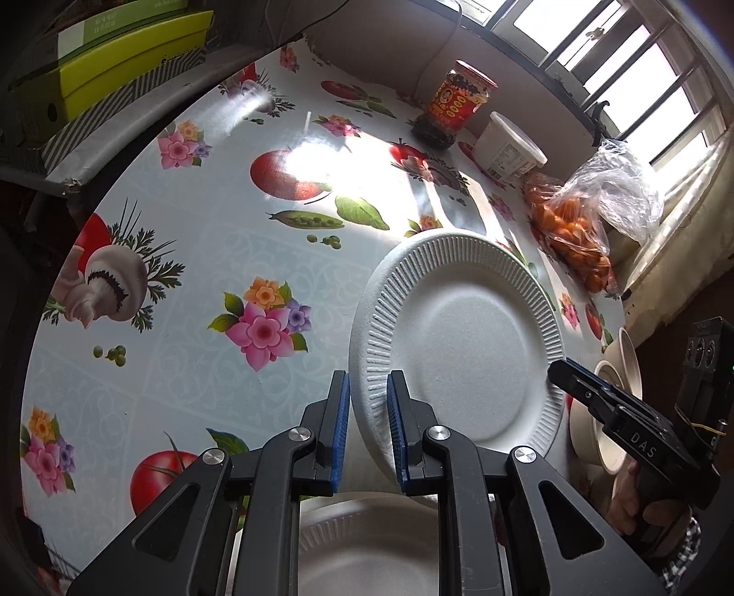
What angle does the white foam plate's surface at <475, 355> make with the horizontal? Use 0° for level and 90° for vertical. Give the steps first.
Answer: Normal (right, down, forward): (0.35, -0.37, -0.86)
Up: (0.39, -0.43, -0.81)
Result: 5 degrees
